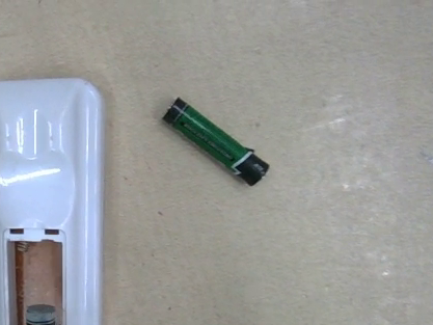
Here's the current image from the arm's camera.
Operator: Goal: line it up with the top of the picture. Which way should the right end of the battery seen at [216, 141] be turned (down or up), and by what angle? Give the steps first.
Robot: Ends: right [262, 178]; left [171, 106]
Result: Turn it 38° up.
